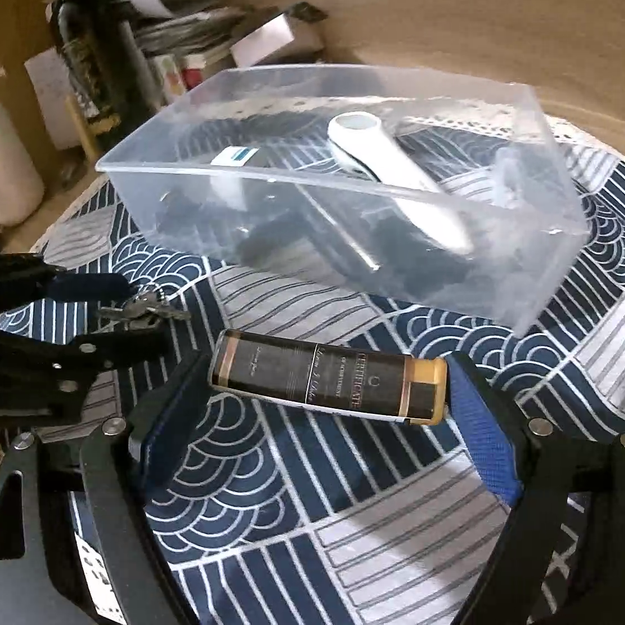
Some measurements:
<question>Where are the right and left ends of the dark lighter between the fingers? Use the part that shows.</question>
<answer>(448, 396) and (212, 352)</answer>
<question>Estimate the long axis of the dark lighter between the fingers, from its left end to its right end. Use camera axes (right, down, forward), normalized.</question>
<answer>(0.97, 0.17, -0.17)</answer>
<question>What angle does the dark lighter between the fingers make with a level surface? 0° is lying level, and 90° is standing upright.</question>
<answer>4 degrees</answer>
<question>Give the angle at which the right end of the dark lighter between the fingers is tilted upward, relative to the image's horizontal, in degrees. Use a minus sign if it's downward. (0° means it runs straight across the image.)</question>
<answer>-11</answer>
